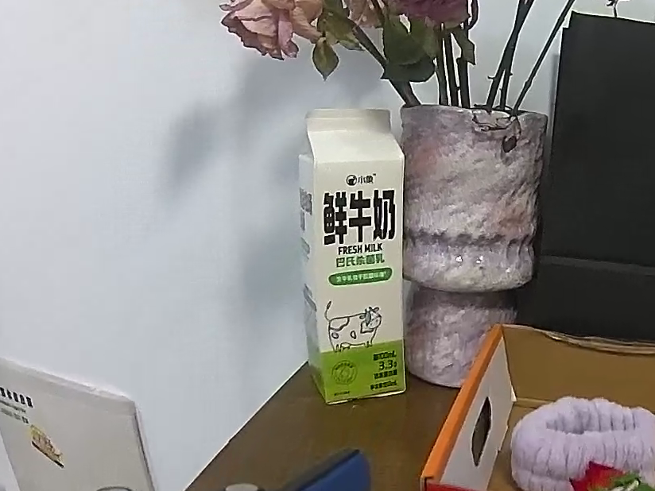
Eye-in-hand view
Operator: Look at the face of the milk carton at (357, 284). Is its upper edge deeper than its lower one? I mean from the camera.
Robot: no
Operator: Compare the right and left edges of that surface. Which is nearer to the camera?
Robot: left
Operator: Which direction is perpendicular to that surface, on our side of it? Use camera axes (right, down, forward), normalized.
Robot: x=0.20, y=0.20, z=-0.96
